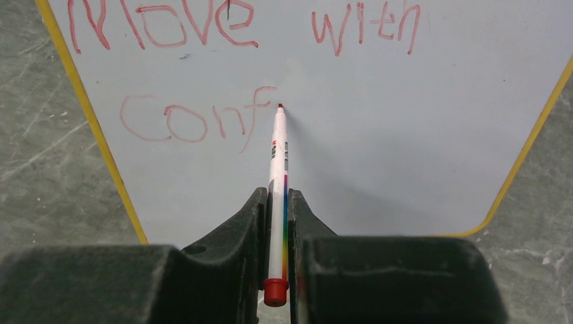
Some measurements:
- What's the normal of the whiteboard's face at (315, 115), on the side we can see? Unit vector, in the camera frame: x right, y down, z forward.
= [0.07, 0.57, -0.82]
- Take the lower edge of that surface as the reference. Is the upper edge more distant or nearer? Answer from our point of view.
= nearer
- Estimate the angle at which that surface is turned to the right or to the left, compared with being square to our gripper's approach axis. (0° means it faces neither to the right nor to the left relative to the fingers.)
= 5° right
